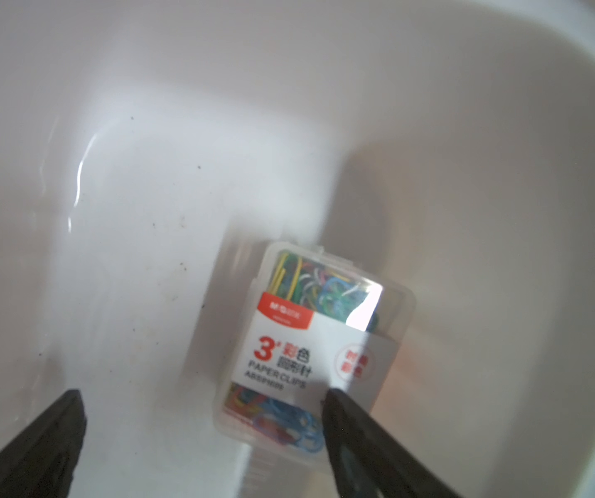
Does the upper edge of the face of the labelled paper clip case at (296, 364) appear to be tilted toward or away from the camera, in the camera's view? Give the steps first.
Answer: Normal (right, down, forward): (0.24, 0.15, -0.96)
Result: Toward the camera
